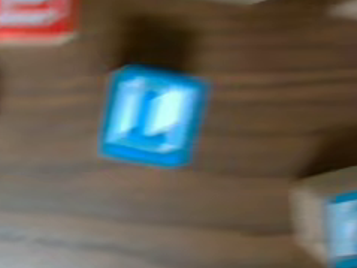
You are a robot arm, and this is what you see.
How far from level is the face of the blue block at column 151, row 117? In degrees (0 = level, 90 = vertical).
0 deg.
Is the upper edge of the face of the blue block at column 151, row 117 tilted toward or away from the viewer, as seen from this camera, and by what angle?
5 deg toward the viewer.
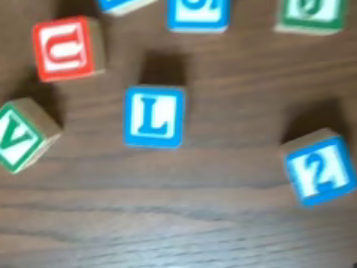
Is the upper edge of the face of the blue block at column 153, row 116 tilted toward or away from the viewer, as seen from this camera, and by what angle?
7 deg toward the viewer.
